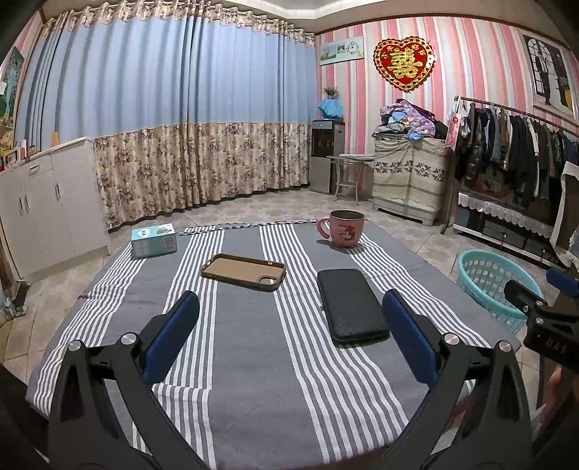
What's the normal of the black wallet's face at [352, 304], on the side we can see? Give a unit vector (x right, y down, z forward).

(-0.01, -0.92, -0.40)

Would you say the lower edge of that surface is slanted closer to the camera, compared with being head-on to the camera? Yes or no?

Yes.

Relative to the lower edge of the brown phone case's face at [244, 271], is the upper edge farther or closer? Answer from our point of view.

Farther.

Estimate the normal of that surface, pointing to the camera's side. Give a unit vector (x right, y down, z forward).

(0.00, -0.91, -0.42)

